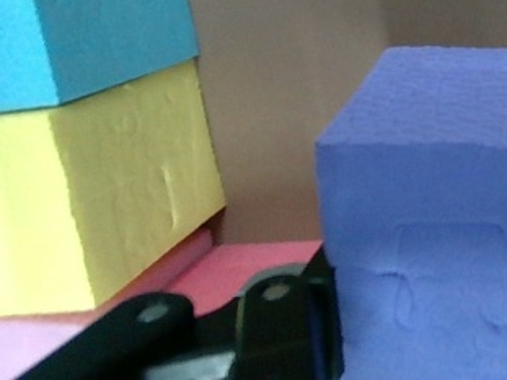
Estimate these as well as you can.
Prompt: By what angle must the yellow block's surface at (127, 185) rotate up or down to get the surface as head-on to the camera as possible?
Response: Turn it 3° down

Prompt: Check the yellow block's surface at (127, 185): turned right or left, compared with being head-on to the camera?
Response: Right

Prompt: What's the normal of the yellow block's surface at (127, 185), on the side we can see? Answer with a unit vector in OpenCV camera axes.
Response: [0.84, -0.04, -0.53]

